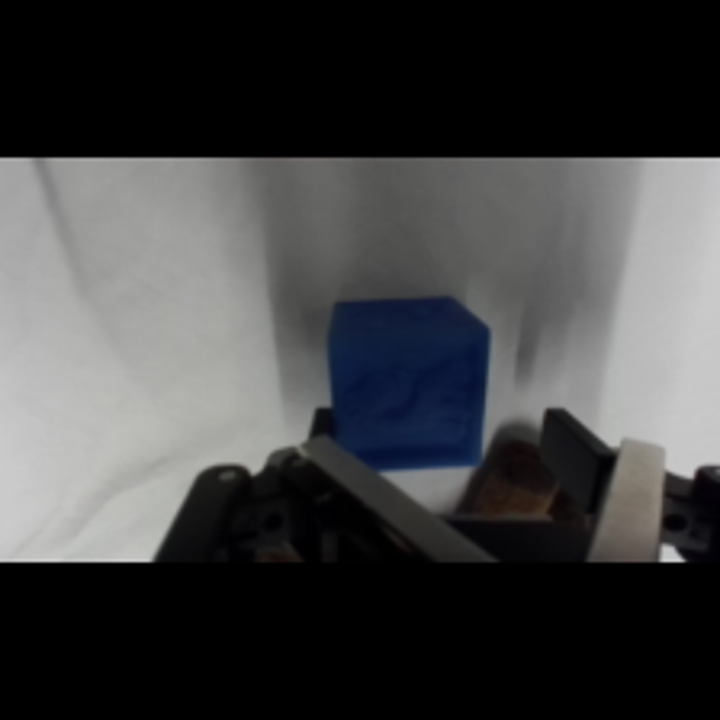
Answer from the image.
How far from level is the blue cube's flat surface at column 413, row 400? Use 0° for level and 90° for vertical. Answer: 3°
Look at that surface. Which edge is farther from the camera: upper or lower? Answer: lower
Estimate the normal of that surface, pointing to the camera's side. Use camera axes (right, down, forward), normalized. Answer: x=-0.02, y=0.27, z=-0.96
